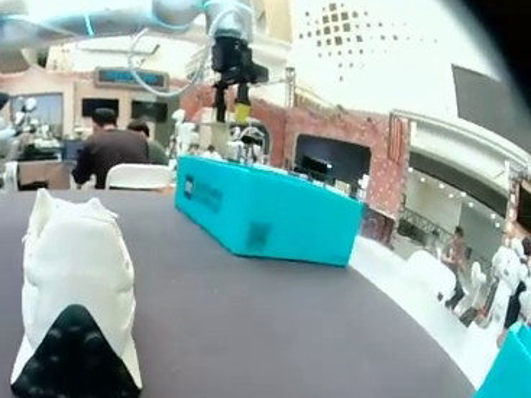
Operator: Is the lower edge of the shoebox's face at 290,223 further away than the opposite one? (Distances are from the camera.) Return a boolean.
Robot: True
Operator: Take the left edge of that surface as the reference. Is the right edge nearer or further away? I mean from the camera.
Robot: Further away.
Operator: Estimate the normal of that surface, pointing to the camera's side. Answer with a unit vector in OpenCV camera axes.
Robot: x=0.54, y=0.20, z=-0.82
